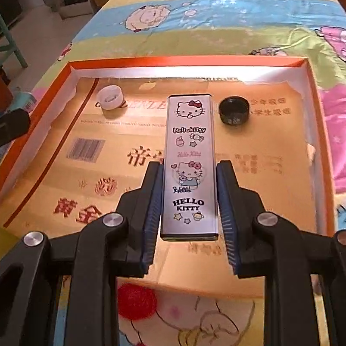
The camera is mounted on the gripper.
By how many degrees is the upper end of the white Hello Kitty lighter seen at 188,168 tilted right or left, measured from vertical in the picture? 1° left
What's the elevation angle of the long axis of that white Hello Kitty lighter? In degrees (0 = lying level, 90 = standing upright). 8°
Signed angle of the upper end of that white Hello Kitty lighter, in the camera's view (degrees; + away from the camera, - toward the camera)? 25
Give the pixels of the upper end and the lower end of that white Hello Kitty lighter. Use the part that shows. 187,93 and 189,241
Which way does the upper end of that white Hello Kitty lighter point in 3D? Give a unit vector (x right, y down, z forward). (0.02, -0.93, 0.37)
